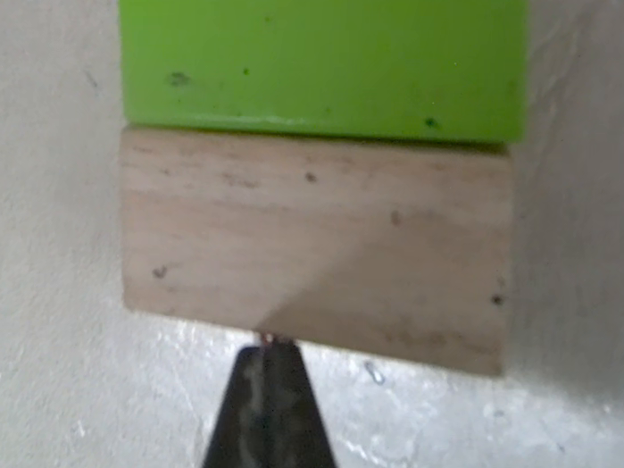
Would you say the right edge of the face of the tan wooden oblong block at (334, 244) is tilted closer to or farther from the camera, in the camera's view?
Closer to the camera.
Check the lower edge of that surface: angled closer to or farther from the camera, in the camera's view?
Farther from the camera.
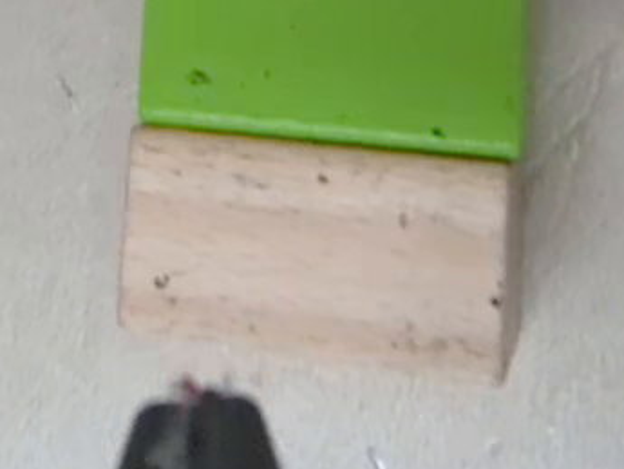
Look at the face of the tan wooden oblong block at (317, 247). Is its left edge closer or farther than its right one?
Farther.
